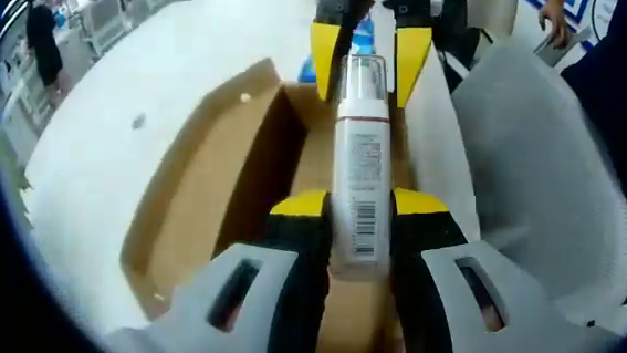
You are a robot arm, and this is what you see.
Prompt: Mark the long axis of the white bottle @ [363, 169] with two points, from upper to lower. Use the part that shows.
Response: [363, 55] and [362, 280]

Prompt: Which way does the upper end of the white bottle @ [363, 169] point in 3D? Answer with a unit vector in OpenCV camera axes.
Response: (0.07, -0.99, 0.15)

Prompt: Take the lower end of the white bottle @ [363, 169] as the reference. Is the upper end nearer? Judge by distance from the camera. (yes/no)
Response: no

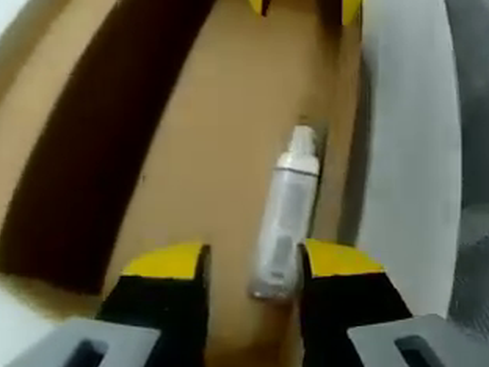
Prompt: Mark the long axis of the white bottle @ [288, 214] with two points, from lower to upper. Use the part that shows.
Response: [265, 300] and [309, 126]

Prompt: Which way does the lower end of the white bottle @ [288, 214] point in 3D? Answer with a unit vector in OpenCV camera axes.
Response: (-0.28, 0.92, -0.26)

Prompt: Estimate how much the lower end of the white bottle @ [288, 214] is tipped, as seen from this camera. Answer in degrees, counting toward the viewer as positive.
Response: 13

